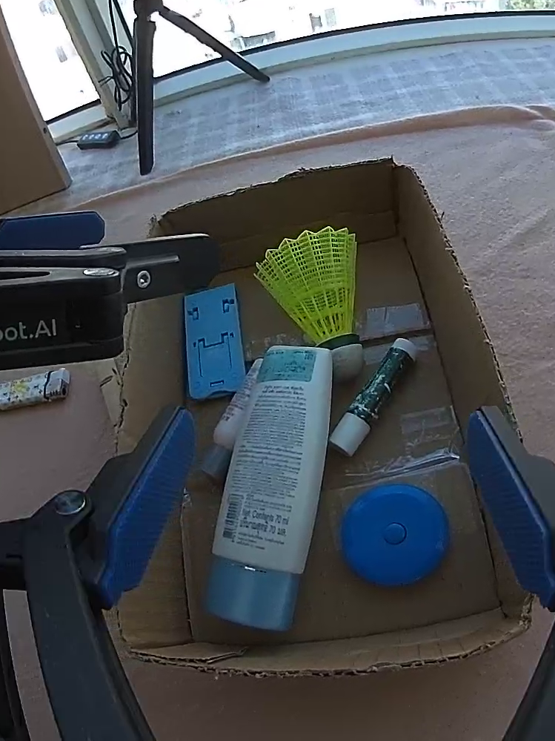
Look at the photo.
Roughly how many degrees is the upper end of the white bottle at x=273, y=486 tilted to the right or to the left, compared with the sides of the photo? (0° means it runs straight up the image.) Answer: to the right by 10°
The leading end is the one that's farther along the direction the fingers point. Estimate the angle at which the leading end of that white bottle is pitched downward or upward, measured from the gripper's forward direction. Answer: upward by 42°
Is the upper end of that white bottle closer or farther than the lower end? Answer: farther
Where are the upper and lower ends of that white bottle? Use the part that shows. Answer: x=300, y=344 and x=248, y=626
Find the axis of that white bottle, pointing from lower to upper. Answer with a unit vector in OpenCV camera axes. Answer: [0.19, -0.91, 0.38]
